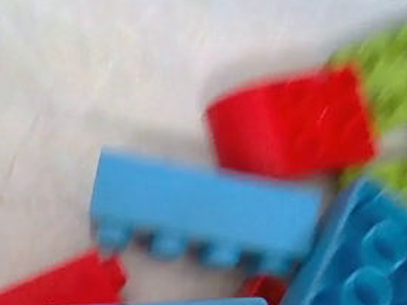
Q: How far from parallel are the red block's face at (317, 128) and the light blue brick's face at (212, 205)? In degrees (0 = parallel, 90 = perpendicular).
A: 3 degrees
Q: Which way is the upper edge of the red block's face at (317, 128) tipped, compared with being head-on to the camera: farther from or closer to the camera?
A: farther
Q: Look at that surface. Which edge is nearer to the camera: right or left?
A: left
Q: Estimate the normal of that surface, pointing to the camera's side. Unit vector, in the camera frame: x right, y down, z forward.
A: [0.19, -0.23, -0.95]
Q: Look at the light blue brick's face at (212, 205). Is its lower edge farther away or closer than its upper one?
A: closer
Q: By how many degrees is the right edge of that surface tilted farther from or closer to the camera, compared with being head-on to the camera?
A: 11 degrees farther
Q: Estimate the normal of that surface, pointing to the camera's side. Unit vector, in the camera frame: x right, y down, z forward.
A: [0.18, -0.28, -0.94]
